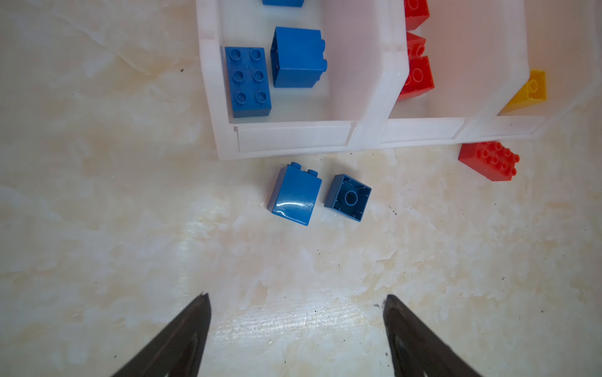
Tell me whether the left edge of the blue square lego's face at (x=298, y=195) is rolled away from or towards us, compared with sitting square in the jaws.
towards us
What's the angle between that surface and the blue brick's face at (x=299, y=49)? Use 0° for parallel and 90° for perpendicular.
2°
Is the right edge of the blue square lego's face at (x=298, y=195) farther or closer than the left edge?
farther
